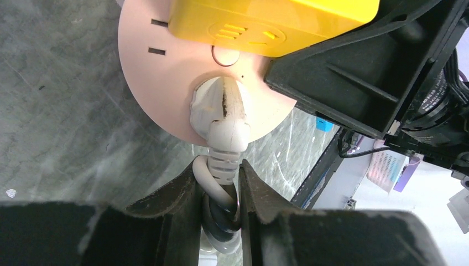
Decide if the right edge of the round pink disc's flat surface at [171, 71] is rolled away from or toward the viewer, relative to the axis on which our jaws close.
away from the viewer
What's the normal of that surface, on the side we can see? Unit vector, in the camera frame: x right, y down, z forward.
(0.23, 0.31, -0.92)
